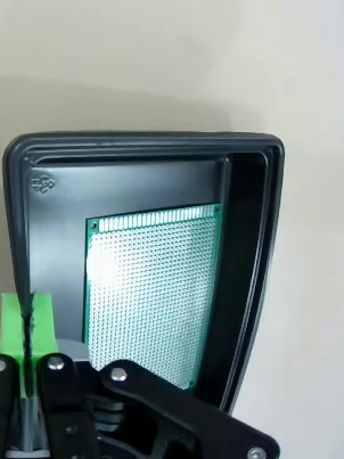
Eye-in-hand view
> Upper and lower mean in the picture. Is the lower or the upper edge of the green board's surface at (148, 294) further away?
Lower
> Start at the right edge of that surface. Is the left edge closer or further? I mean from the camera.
Closer
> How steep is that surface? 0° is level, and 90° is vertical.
3°
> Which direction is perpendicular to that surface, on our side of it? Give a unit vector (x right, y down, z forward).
[0.47, 0.28, -0.84]
